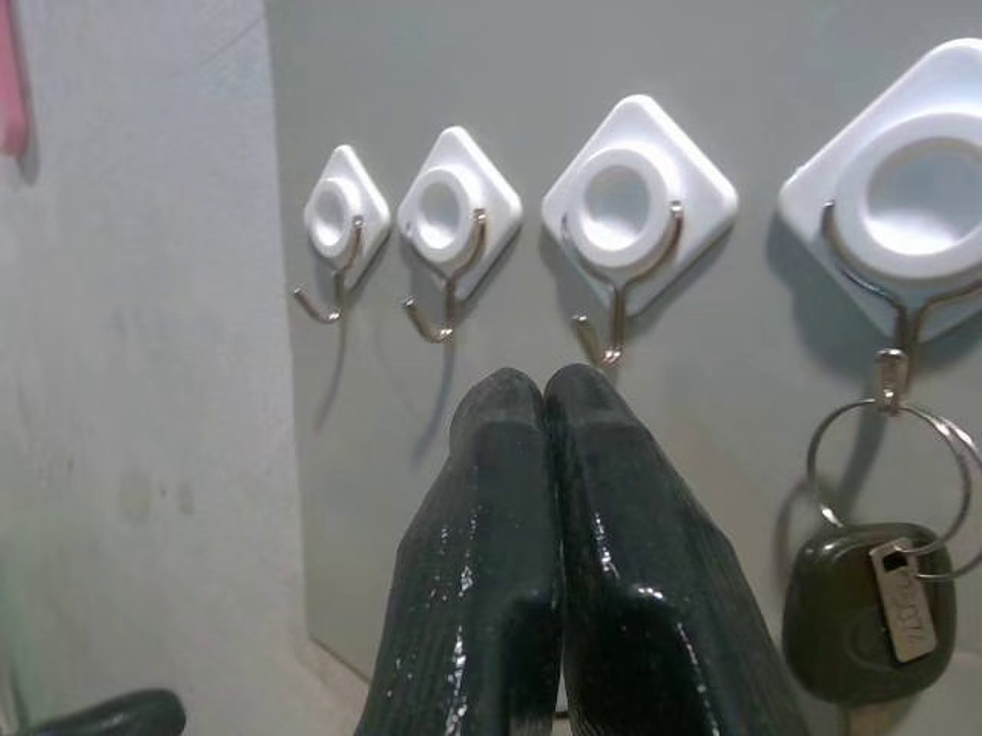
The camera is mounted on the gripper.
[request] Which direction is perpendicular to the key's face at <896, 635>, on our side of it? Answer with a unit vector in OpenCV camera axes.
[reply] x=-0.31, y=0.19, z=-0.93
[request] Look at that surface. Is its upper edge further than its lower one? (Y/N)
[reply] N
